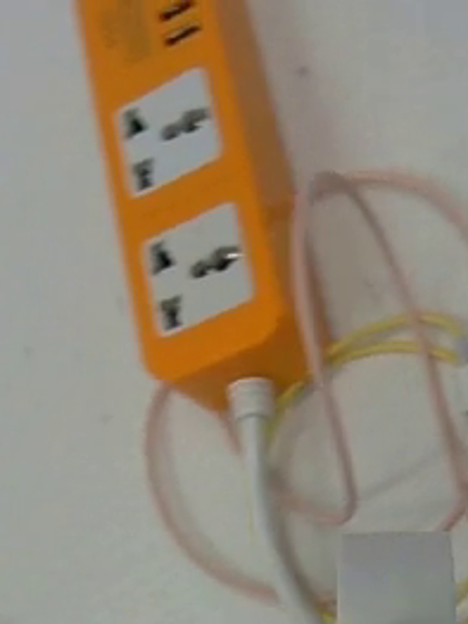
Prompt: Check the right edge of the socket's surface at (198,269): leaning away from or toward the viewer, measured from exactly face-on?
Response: Toward

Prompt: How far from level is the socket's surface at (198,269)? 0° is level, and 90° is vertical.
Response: 3°

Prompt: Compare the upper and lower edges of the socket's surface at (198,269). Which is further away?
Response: The upper edge

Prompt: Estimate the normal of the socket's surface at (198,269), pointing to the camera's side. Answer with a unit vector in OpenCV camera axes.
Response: x=-0.47, y=-0.34, z=-0.82

